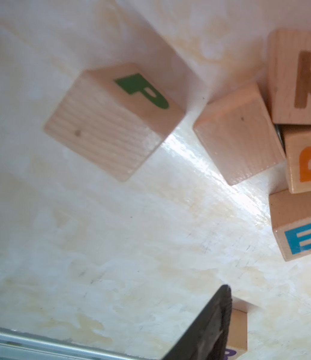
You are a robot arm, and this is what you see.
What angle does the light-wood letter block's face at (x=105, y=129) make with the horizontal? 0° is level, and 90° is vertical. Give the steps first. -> Normal (right, down, forward): x=-0.35, y=0.51, z=-0.79
Up: x=-0.33, y=0.53, z=-0.78
Result: 2°
